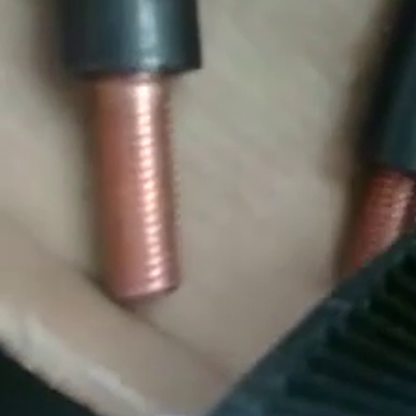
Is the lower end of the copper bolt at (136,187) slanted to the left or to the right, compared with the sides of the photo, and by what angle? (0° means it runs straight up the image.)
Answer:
right by 4°
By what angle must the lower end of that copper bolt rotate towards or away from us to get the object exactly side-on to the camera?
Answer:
turn it towards us by 3°
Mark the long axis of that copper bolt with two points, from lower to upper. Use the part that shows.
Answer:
(144,300) and (127,76)
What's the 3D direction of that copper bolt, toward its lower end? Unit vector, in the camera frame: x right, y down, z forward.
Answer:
[0.11, 0.99, 0.09]
